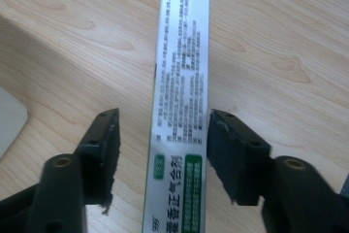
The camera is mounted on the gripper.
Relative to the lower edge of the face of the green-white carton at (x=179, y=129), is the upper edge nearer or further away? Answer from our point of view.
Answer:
further away
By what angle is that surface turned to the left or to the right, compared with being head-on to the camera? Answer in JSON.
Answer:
{"direction": "right", "degrees": 8}
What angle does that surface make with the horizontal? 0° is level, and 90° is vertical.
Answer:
0°
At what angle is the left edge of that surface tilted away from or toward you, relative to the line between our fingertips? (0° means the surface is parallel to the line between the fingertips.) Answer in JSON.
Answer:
{"direction": "away", "degrees": 2}
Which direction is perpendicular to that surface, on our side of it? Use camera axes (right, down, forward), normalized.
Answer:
(0.11, -0.21, -0.97)
